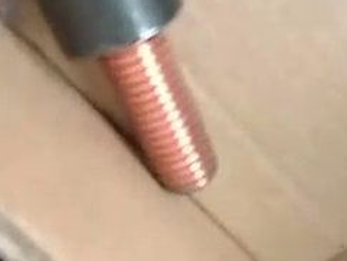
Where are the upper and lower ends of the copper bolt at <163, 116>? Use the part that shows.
<130, 42> and <195, 190>
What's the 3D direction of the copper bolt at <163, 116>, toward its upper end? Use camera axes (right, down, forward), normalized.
[-0.34, -0.79, -0.50]
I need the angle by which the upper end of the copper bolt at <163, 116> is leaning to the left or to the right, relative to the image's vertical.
To the left by 24 deg
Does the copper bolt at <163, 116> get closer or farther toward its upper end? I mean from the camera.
Closer
